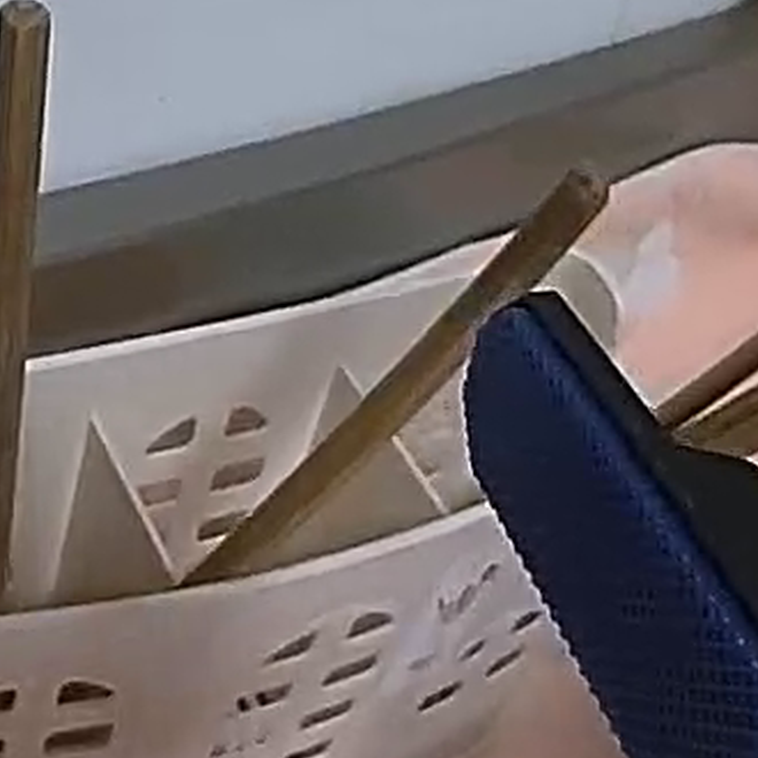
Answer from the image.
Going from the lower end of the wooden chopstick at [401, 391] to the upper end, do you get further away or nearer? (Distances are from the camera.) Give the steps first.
Ends: upper [593, 173]; lower [194, 596]
Axis, lower to upper (right, down, forward): [0.59, -0.63, -0.51]
Result: nearer
